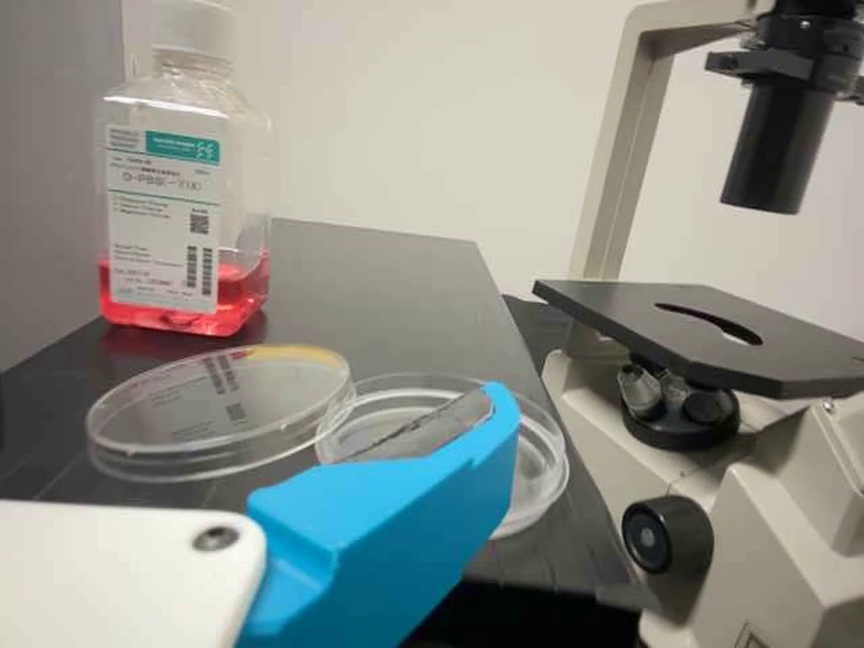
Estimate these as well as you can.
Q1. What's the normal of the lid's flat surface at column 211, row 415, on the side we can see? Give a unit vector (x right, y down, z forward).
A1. (0.12, -0.94, -0.32)

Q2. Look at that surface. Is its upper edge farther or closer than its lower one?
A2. Farther.

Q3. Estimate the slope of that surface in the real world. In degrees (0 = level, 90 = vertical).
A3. 1 degree.

